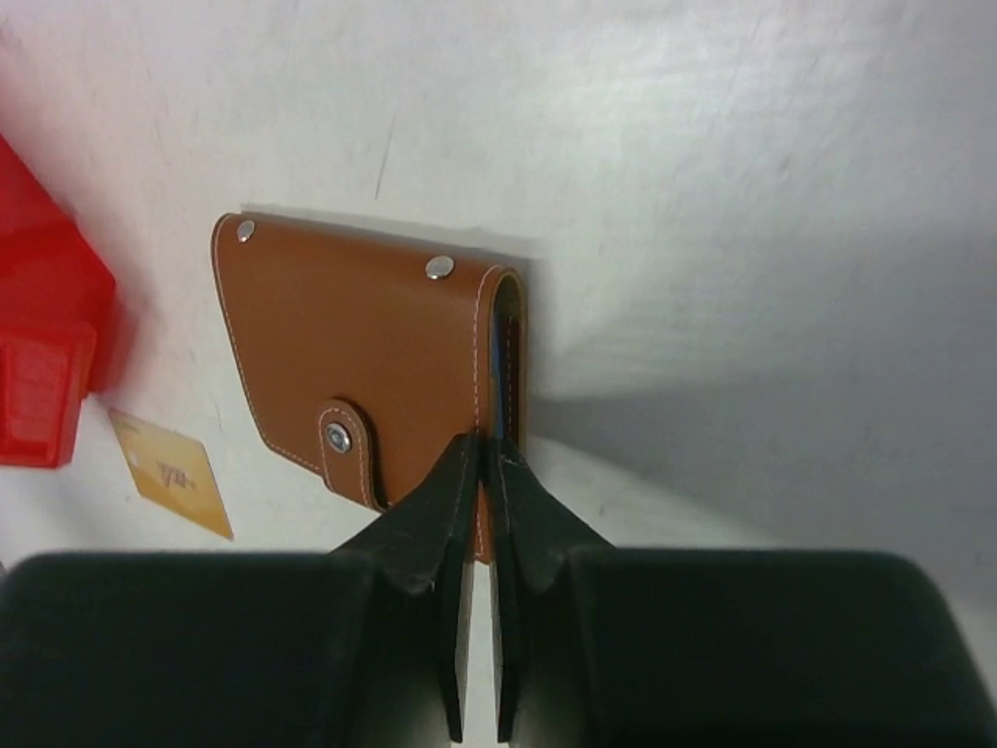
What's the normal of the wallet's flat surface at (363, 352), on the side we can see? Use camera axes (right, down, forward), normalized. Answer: x=-0.58, y=0.36, z=-0.73
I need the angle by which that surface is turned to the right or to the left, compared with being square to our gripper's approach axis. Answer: left by 38 degrees
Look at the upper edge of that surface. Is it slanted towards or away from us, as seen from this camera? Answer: towards
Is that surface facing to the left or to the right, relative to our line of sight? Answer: left
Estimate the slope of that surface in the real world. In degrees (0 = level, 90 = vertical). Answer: 3 degrees
